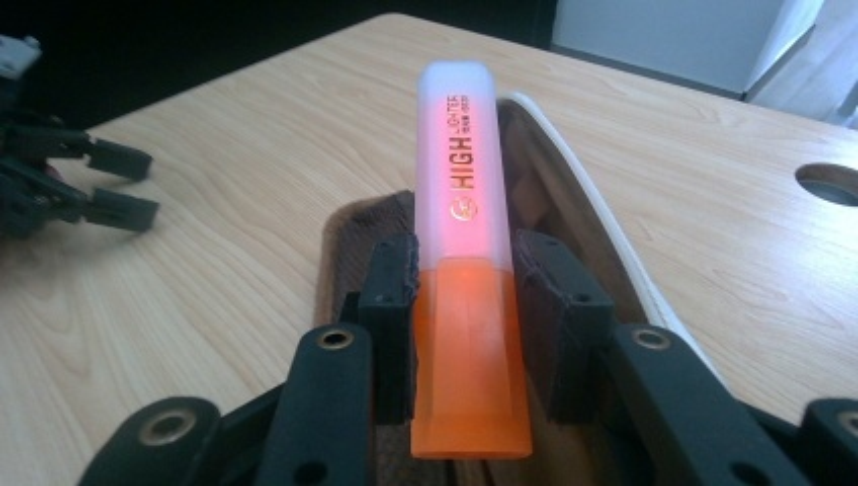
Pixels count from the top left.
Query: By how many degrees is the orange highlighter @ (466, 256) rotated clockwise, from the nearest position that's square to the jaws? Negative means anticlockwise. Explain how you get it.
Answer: Ends: upper (460, 60); lower (471, 458)
Axis, lower to upper (right, down, forward): (0.01, -0.91, 0.40)
Fingers: (-0.01, -0.31, 0.95)
Result: 0
